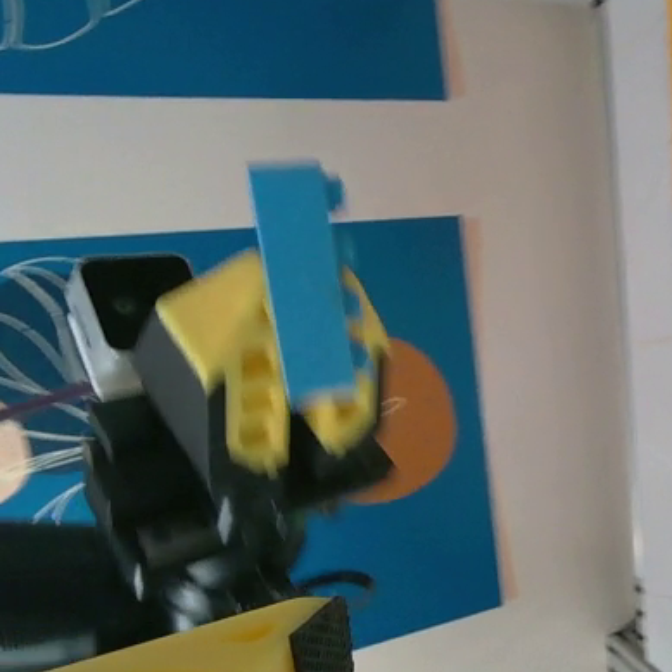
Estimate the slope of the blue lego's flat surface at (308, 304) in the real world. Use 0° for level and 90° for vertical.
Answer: 89°.
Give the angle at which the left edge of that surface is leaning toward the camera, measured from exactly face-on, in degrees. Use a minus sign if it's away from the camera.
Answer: 7
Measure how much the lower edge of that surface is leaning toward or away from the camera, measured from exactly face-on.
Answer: 0°.
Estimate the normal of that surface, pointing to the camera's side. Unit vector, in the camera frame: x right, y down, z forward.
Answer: [0.16, 0.05, -0.99]
